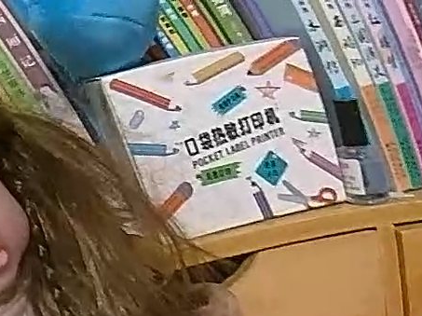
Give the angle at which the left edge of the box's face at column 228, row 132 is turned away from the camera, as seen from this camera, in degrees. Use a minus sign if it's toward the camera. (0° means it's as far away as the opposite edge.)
-21

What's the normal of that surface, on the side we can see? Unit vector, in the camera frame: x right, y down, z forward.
x=0.33, y=0.03, z=-0.94

